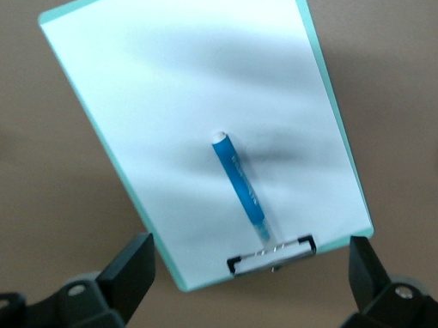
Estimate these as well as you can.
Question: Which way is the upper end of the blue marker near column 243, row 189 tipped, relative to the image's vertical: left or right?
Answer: Left.

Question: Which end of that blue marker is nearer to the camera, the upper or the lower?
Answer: The upper end.

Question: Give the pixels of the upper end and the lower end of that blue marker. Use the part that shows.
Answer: column 217, row 133 and column 271, row 247

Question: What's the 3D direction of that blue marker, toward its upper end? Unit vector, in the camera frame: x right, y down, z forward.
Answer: (-0.41, -0.84, -0.36)

